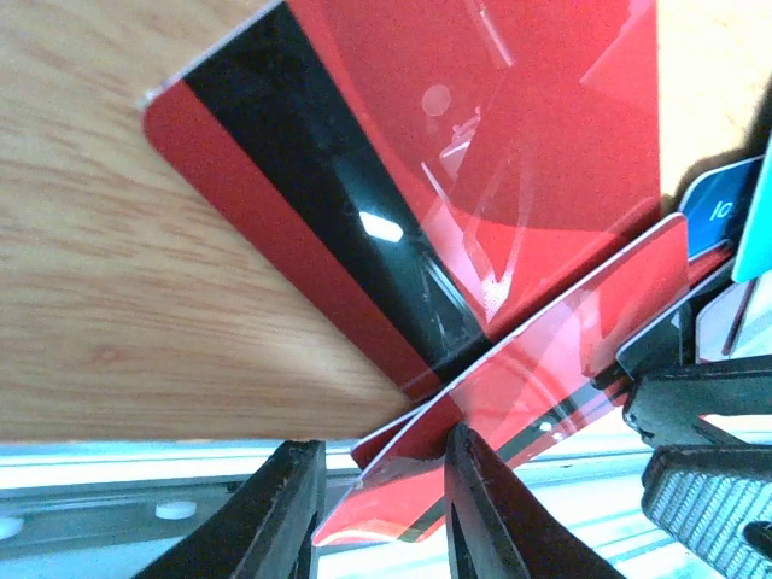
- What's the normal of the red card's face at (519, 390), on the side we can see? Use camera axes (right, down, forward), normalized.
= (0.43, 0.60, -0.67)
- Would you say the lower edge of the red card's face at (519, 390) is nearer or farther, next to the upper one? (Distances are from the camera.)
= Farther
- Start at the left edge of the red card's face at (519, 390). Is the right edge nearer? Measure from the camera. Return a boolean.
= False
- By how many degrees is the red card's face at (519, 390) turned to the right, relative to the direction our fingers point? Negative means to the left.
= 27
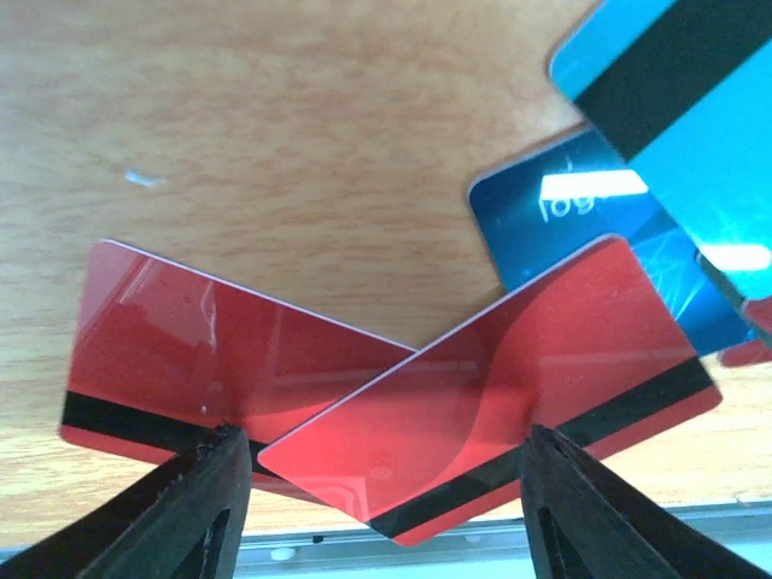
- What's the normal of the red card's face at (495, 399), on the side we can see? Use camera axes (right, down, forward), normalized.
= (0.03, 0.57, -0.82)
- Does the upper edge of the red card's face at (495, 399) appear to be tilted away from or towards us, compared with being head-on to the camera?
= Towards us
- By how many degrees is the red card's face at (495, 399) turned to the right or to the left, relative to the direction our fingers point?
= To the right by 2 degrees
